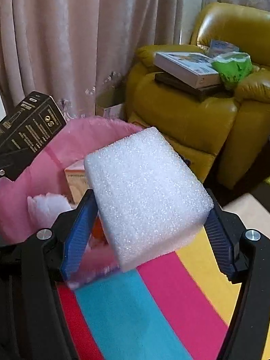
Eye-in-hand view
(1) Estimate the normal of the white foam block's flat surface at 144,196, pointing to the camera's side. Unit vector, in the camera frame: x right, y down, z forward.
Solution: (-0.10, -0.52, -0.85)
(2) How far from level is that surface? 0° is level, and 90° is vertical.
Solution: 12°
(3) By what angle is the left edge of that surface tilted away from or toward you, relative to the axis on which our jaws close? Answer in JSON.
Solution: {"direction": "away", "degrees": 3}
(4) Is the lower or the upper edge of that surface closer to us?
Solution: lower
